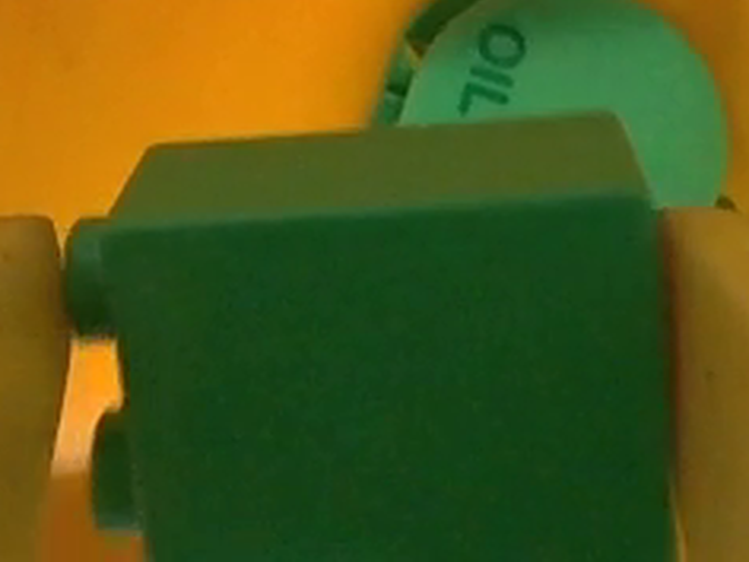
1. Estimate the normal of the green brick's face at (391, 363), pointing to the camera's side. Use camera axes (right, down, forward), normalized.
(-0.04, 0.44, -0.90)
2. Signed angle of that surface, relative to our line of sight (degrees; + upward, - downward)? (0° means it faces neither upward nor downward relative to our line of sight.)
-29
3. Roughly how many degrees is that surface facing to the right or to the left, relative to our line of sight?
to the left by 2°
